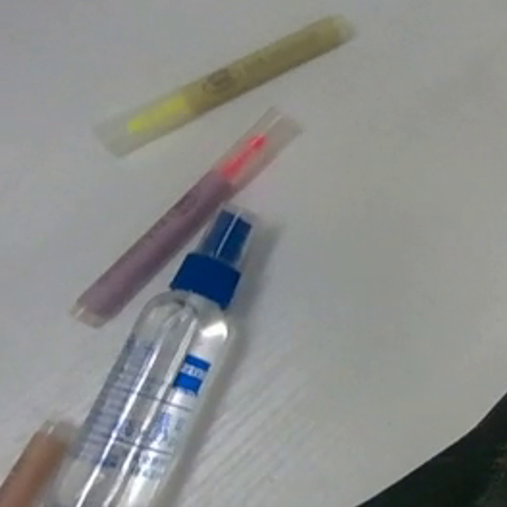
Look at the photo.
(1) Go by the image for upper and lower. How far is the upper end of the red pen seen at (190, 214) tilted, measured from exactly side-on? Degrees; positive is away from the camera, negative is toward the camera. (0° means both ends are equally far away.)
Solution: 6
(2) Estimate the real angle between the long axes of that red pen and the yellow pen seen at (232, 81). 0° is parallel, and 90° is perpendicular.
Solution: 18°.
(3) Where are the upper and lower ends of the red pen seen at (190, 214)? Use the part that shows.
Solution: (289, 115) and (83, 323)
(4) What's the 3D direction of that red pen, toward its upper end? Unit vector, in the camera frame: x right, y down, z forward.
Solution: x=0.65, y=-0.75, z=0.12
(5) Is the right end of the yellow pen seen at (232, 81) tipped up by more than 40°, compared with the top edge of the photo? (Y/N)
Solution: N
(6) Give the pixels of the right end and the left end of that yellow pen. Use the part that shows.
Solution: (349, 22) and (104, 145)
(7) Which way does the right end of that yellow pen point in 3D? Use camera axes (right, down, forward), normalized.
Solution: x=0.84, y=-0.54, z=-0.01
